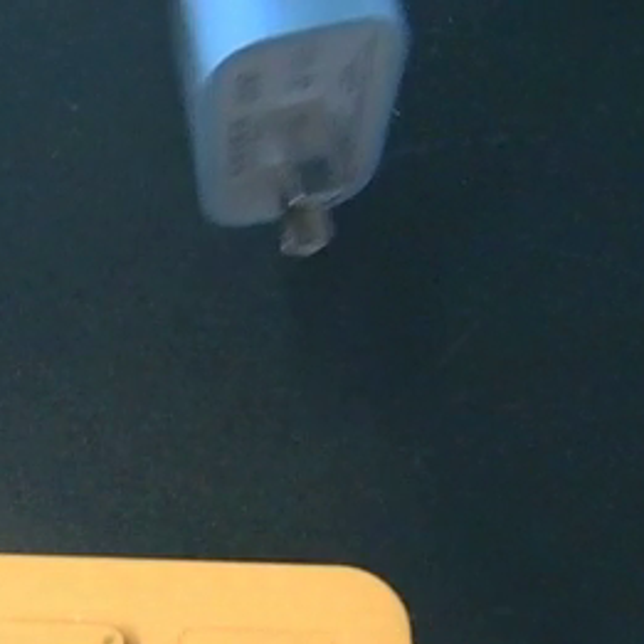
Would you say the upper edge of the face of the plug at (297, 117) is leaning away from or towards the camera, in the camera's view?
Towards
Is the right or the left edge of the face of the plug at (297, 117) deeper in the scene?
Right
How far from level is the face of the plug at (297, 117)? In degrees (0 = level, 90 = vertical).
87°
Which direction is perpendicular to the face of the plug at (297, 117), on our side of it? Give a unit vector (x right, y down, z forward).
(0.26, 0.77, -0.58)
